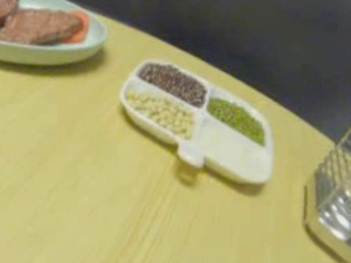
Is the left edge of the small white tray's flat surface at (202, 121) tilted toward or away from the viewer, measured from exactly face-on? toward
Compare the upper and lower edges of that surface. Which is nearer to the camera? lower
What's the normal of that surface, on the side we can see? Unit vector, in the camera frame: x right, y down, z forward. [0.42, -0.70, -0.57]
